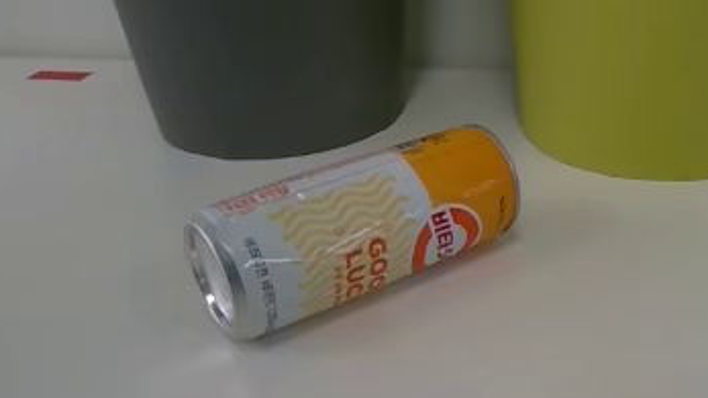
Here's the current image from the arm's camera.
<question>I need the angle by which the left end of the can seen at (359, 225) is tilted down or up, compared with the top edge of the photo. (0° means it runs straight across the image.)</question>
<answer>22 degrees down</answer>
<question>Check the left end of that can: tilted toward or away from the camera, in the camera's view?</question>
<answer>Toward the camera</answer>
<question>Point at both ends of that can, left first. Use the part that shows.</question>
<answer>(200, 290) and (512, 163)</answer>
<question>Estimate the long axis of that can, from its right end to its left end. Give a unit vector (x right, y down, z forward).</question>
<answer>(-0.85, 0.34, -0.41)</answer>
